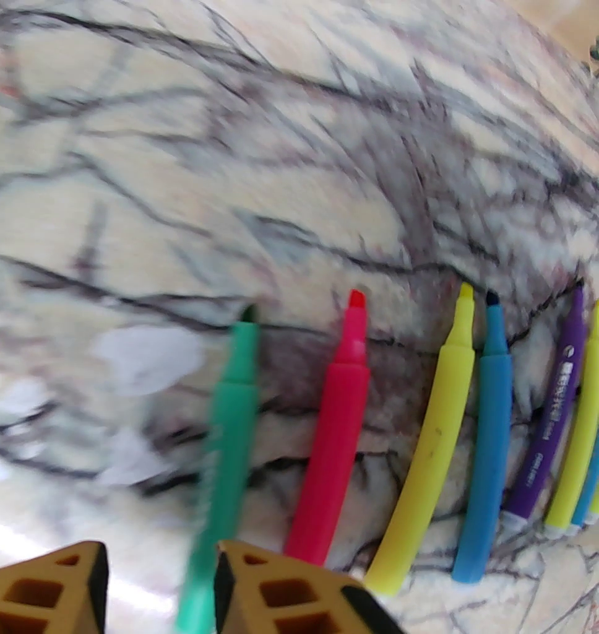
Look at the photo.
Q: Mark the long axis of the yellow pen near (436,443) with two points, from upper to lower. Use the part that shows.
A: (465,283) and (377,593)
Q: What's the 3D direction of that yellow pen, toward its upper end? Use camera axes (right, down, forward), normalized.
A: [0.25, -0.94, 0.23]
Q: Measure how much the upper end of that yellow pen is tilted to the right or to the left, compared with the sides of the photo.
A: 16° right
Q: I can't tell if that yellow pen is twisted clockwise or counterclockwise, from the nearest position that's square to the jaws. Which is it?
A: CW
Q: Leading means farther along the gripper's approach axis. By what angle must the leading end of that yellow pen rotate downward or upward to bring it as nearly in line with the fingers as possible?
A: turn it 55° down
